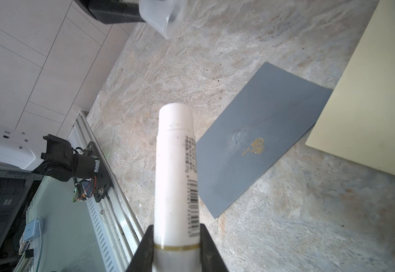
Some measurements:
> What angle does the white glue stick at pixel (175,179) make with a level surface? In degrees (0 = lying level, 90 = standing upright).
2 degrees.
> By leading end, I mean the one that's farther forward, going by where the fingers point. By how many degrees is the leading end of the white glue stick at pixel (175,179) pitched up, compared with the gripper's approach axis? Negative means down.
43
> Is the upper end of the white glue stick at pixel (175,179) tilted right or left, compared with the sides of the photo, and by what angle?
1 degree left.
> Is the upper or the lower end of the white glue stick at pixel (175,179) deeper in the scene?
The upper end.
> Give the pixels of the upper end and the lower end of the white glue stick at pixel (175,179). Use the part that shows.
(174,103) and (176,271)
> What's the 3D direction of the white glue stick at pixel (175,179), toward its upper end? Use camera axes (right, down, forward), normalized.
(-0.07, -0.91, 0.40)
